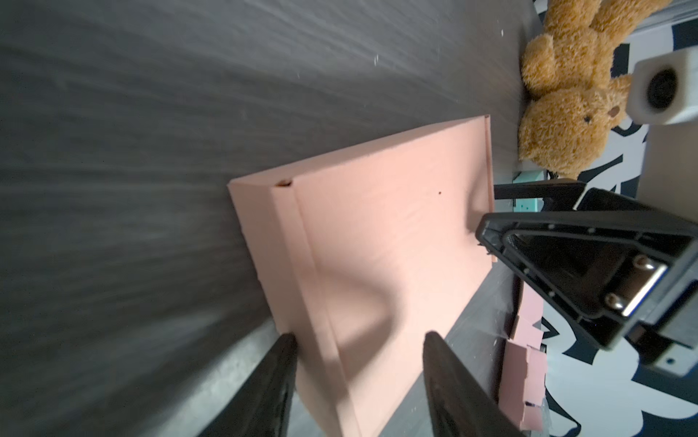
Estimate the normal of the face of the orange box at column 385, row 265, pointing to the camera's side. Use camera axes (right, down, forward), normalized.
(0.66, 0.08, -0.75)
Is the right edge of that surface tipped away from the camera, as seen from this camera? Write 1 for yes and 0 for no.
1
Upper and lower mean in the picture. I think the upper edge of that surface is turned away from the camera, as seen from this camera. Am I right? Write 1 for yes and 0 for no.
0
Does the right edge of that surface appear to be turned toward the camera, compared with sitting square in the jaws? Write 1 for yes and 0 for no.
0
